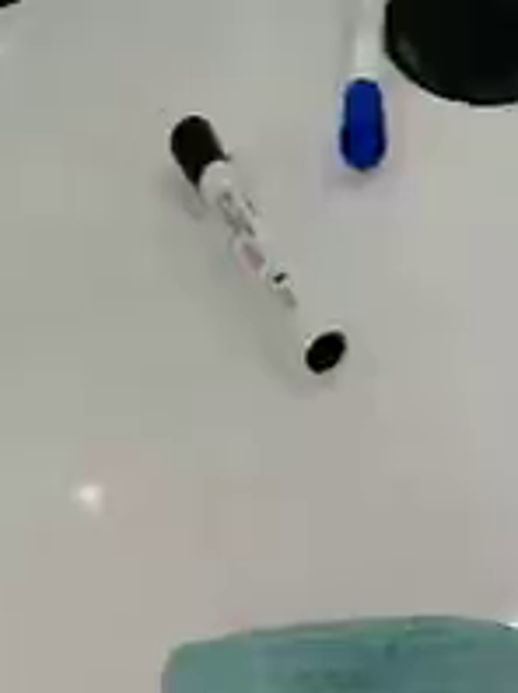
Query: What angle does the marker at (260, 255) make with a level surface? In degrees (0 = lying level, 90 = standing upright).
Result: 1 deg
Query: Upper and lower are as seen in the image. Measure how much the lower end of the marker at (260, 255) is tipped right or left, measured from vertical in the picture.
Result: right by 31 deg
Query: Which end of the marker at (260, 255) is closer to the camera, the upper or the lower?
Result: lower
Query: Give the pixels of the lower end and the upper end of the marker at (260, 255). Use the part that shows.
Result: (328, 370) and (180, 123)
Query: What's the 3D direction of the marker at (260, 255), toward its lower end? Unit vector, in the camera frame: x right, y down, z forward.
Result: [0.39, 0.61, -0.69]
